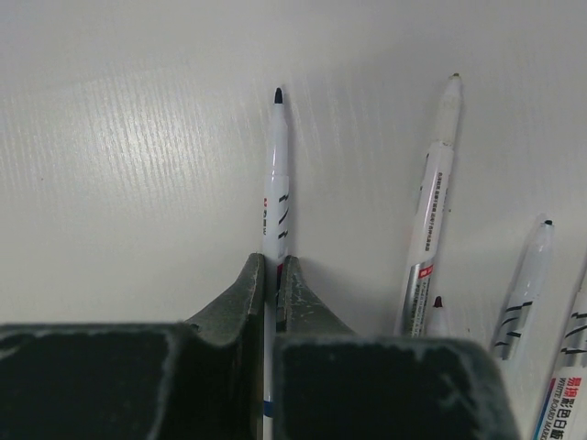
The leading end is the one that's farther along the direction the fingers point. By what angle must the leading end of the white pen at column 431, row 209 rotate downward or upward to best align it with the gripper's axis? turn it downward by 42 degrees
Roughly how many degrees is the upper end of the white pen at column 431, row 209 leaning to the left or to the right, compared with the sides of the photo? to the right by 11 degrees
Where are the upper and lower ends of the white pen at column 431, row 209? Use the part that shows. column 456, row 73 and column 406, row 336
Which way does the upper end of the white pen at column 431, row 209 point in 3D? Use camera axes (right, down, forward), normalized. [0.18, -0.98, -0.02]
